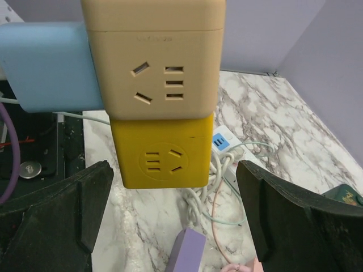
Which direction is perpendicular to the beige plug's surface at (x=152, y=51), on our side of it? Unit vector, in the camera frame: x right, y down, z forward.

[0.03, 0.57, -0.82]

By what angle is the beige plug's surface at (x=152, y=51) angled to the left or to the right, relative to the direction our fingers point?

2 degrees to the right.

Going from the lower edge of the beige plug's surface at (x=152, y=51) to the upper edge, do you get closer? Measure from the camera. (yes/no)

Yes.

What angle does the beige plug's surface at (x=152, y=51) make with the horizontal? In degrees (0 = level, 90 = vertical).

76 degrees.

